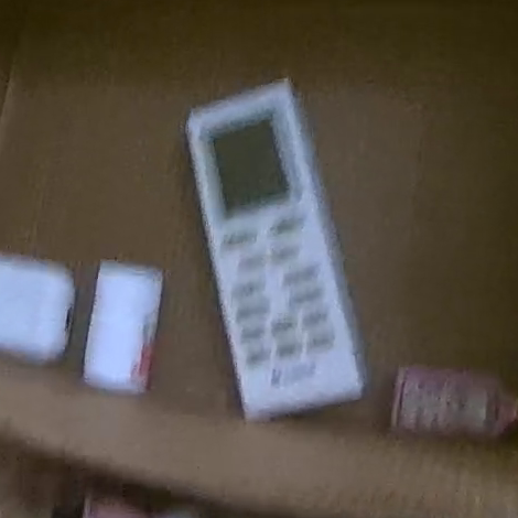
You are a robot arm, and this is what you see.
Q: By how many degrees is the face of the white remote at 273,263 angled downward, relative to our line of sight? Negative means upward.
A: -6
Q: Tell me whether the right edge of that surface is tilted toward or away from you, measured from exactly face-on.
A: toward
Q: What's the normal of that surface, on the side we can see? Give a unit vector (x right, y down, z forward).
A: (-0.30, -0.11, -0.95)
